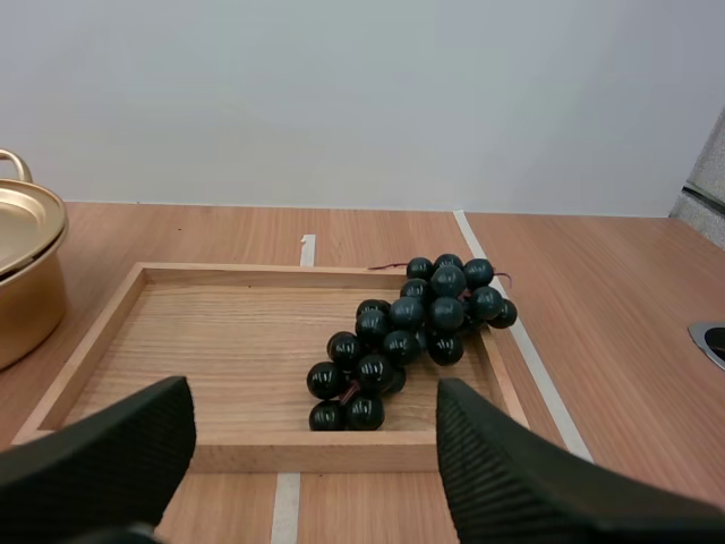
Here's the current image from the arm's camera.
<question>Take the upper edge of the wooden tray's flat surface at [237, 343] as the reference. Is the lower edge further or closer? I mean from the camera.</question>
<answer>closer</answer>
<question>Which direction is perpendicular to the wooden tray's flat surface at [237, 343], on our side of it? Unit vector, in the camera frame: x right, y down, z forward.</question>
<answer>(0.06, -0.82, -0.57)</answer>
